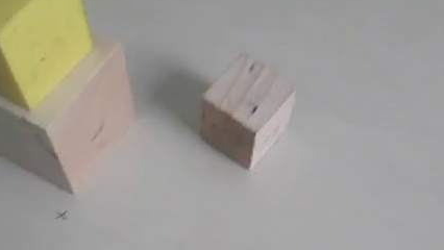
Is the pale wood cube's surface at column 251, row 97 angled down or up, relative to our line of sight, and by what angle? 38 deg up
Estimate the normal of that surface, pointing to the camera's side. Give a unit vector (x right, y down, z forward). x=0.01, y=-0.57, z=-0.82
